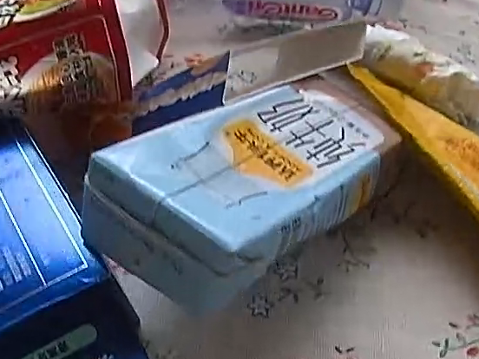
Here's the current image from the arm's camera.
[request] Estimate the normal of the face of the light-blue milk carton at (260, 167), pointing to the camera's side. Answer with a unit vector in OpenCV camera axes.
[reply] (0.37, -0.67, -0.64)
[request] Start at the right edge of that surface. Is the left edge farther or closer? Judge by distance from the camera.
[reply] closer
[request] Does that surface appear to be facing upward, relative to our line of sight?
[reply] yes
